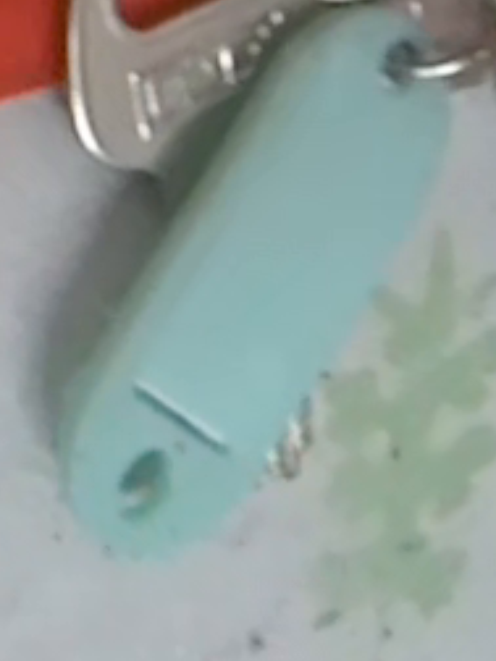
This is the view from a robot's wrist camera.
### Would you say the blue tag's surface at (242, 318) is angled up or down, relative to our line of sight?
down

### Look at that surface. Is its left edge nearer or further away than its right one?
nearer

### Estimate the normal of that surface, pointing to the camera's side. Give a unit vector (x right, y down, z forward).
[0.64, 0.41, -0.65]

